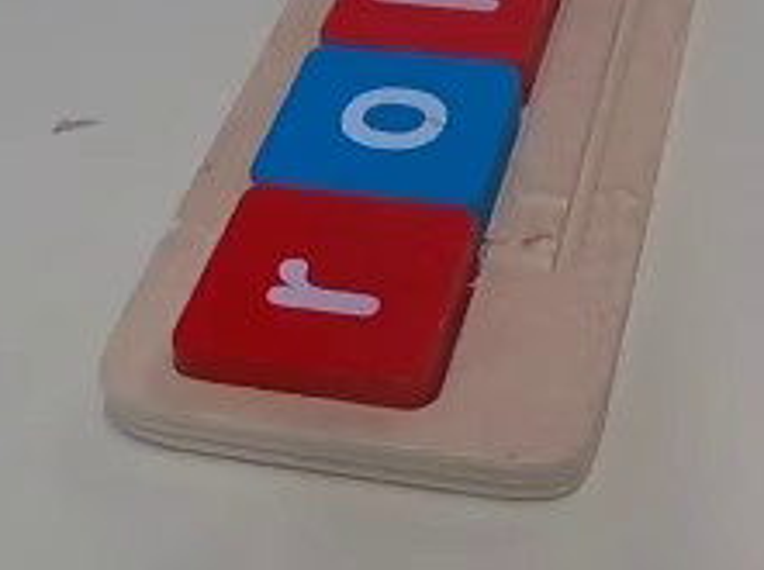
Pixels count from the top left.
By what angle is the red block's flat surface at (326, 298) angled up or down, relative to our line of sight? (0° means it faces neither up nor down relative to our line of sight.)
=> Up by 43 deg
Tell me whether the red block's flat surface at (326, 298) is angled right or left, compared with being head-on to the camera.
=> Left
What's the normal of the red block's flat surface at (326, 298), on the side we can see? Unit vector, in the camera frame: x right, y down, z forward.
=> (-0.08, -0.69, -0.72)
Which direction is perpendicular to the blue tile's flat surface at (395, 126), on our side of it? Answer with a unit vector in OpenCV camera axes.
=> (-0.05, -0.71, -0.70)
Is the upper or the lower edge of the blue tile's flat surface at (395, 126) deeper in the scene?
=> The upper edge
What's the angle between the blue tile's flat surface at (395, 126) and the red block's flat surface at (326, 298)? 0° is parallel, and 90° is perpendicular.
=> 2 deg
